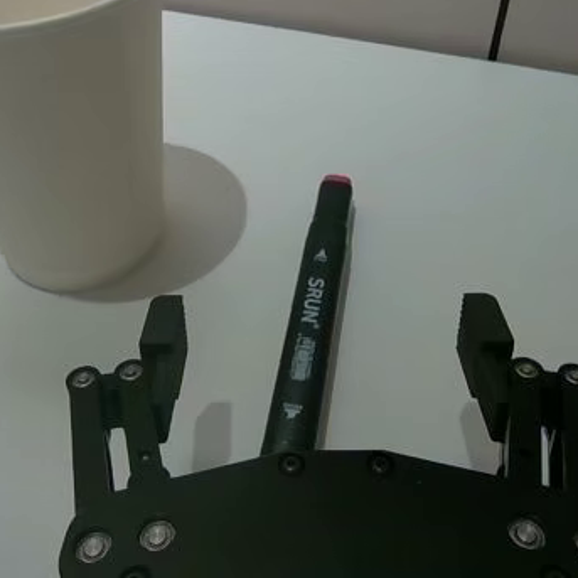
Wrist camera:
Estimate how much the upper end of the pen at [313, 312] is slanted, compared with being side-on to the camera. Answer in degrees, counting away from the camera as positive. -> 39
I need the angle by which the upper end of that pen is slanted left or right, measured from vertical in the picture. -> 10 degrees right
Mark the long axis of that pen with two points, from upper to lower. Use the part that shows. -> [337, 175] and [287, 459]
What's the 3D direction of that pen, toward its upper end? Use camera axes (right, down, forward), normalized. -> (0.17, -0.76, 0.63)
